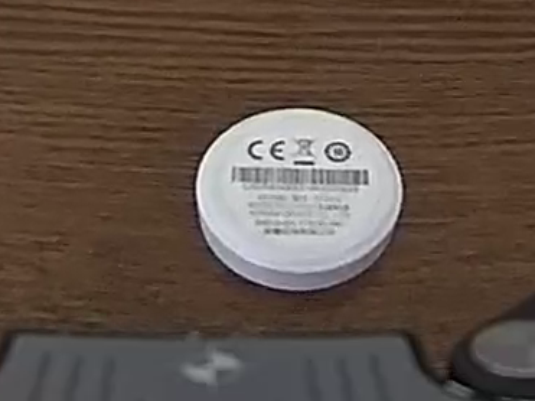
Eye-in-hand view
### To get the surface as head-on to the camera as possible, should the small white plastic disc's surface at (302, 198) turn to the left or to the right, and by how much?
Turn it to the left by 4 degrees.

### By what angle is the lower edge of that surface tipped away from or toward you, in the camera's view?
Toward me by 32 degrees.

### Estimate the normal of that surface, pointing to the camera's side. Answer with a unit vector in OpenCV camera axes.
x=0.03, y=-0.53, z=-0.85

